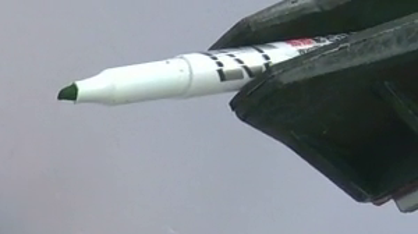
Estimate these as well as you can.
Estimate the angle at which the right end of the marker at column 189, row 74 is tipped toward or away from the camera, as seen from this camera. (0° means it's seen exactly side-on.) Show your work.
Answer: Ends: right column 345, row 42; left column 59, row 100
Axis, left to right (right, down, forward): x=0.72, y=-0.12, z=0.69
Result: 44 deg away
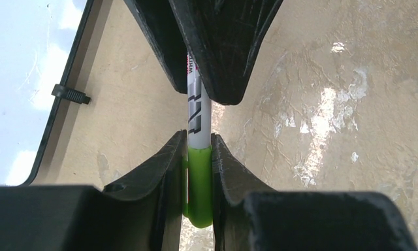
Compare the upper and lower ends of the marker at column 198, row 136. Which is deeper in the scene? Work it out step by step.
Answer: Ends: upper column 197, row 53; lower column 200, row 227
Axis, lower to upper (right, down, forward): x=-0.01, y=-0.95, z=-0.32
Result: lower
